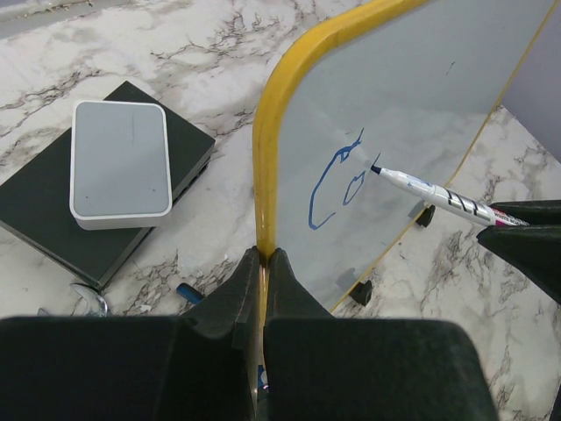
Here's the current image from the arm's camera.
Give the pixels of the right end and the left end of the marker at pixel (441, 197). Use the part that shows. (524, 231) and (371, 168)
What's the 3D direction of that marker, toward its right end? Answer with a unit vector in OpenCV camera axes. [0.93, 0.37, 0.03]
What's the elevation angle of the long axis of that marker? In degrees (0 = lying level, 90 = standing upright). 7 degrees
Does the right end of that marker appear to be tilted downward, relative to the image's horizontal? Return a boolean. true
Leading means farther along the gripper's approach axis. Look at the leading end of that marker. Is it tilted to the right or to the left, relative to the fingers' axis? to the left
